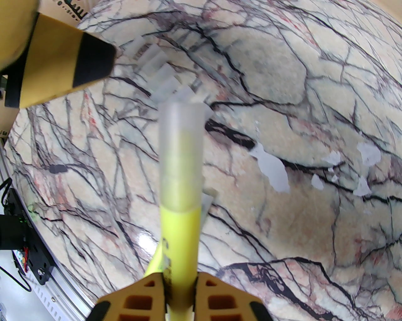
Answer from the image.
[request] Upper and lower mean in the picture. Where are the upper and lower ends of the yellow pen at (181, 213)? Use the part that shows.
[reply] (181, 102) and (180, 320)
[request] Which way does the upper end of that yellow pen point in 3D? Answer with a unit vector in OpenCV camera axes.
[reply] [0.02, -0.97, -0.23]
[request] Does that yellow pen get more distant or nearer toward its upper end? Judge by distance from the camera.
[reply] nearer
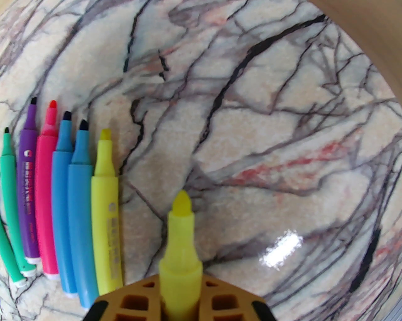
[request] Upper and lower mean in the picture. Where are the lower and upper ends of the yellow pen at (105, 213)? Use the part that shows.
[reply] (111, 295) and (107, 128)
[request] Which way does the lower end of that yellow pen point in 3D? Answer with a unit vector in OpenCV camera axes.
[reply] [0.00, 1.00, -0.10]
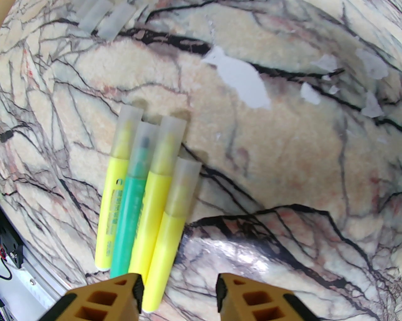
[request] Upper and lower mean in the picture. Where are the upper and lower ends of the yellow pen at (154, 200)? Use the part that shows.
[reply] (175, 117) and (135, 281)
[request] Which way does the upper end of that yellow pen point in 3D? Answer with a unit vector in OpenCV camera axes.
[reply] [0.26, -0.96, -0.09]
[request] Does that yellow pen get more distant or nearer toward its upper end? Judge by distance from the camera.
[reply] nearer
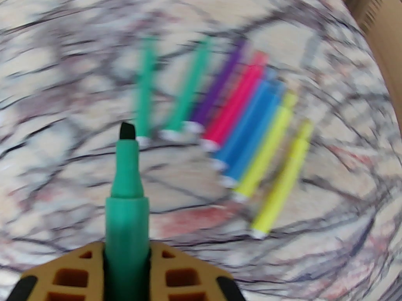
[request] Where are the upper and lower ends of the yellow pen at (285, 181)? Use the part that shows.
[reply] (310, 120) and (254, 238)
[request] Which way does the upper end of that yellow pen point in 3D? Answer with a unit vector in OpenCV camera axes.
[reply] [0.51, -0.82, 0.26]
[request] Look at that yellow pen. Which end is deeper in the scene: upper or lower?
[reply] upper
